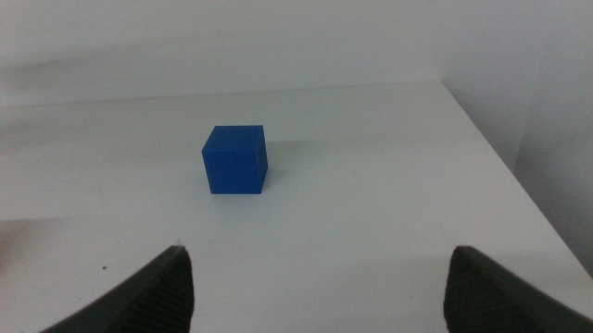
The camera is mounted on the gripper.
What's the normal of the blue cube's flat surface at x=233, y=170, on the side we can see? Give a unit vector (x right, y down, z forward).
x=-0.05, y=0.61, z=-0.79
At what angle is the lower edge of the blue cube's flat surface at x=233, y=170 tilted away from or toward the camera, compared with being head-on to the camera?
39 degrees away from the camera
